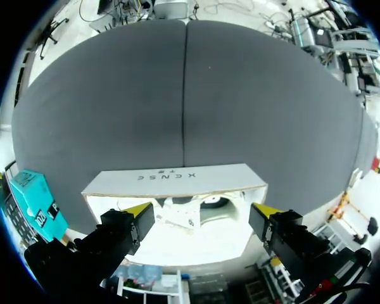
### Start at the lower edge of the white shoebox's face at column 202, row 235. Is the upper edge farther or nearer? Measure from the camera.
nearer

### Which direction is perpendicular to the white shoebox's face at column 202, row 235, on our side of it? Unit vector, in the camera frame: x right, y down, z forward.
[0.05, 0.31, -0.95]

